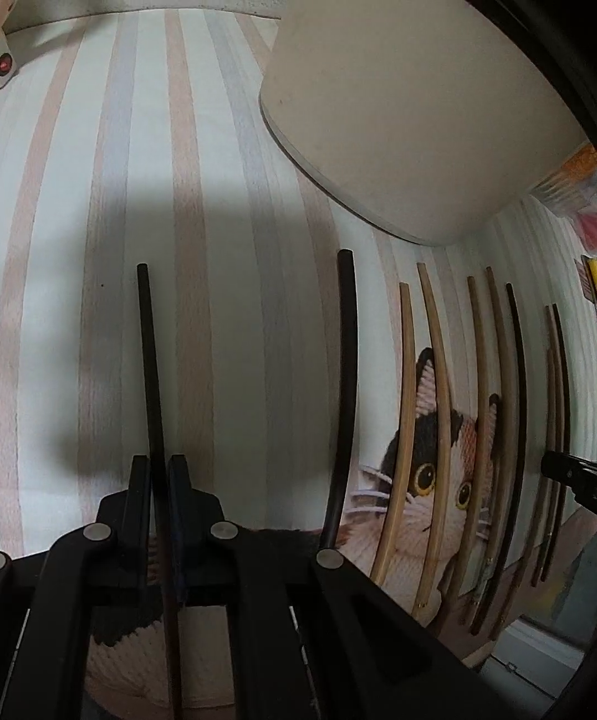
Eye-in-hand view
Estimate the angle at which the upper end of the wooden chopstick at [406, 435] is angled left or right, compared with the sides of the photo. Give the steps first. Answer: Ends: upper [403, 282]; lower [376, 584]
Result: right by 5°
